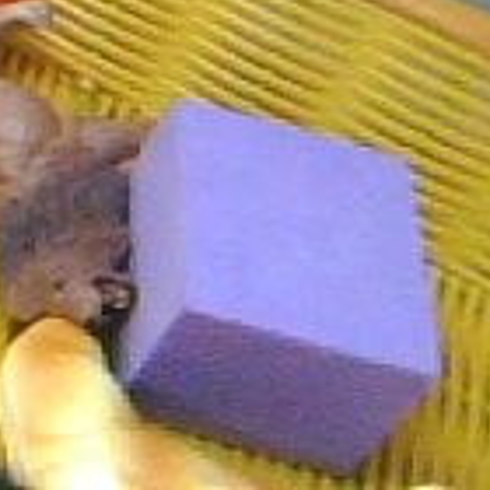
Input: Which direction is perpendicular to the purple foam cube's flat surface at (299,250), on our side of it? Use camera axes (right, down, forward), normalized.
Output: (0.36, -0.49, -0.80)
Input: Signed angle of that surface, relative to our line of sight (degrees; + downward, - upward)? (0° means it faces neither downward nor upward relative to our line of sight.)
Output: -32
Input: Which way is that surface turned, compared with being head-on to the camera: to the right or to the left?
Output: right
